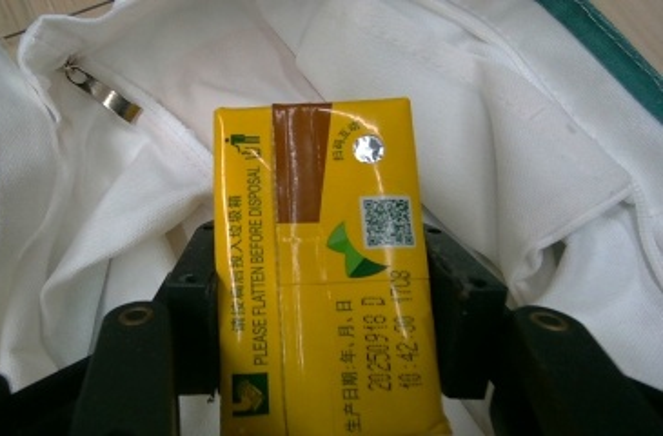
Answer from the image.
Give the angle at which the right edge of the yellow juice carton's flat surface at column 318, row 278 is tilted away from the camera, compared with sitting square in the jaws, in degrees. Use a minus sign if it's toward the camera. -3
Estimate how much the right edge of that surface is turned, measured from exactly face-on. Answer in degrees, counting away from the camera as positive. 3
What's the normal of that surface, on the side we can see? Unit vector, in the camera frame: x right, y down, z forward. x=0.09, y=-0.16, z=-0.98
